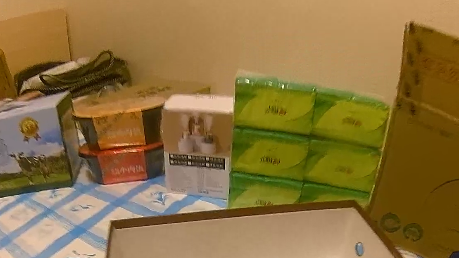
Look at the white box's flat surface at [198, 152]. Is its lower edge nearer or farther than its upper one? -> Farther.
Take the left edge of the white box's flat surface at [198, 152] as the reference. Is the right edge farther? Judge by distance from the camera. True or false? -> False.
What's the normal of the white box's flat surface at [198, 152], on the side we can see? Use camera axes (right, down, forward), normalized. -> (-0.15, 0.30, -0.94)
